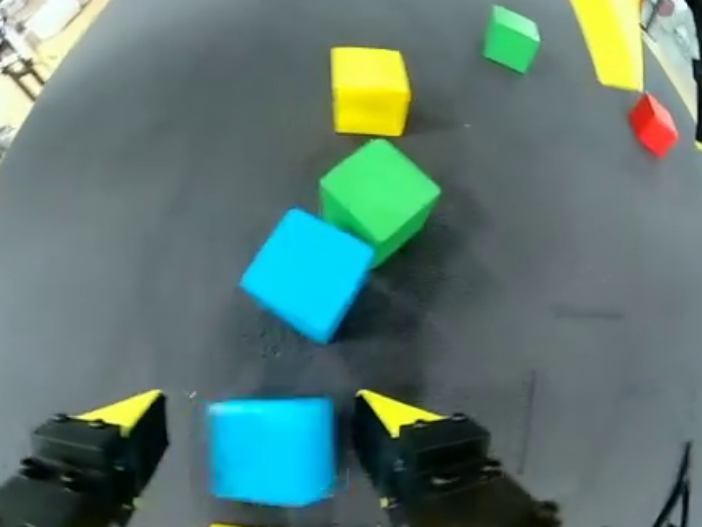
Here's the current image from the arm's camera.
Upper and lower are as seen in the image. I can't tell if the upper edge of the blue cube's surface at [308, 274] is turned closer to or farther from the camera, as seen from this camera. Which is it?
farther
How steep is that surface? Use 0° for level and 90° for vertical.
1°
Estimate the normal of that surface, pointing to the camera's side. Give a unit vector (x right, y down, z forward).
[0.06, -0.32, -0.94]
